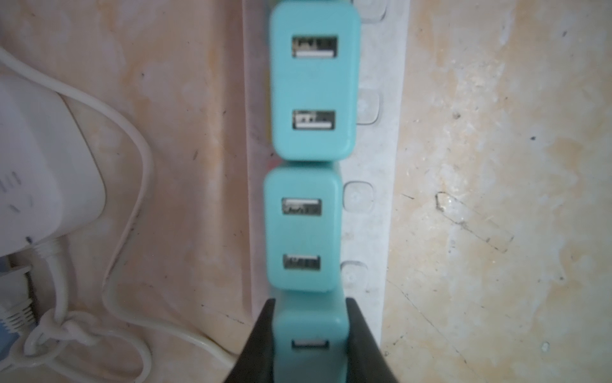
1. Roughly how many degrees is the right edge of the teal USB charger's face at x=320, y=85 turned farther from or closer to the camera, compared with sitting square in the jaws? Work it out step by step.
Normal (right, down, forward): (-0.04, 0.19, -0.98)
Line between the fingertips: (1.00, 0.00, -0.01)
Result: 2° closer to the camera
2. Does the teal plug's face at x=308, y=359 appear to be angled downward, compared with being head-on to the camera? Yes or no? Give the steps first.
Normal (right, down, forward): (0.01, 0.17, -0.98)
Result: yes
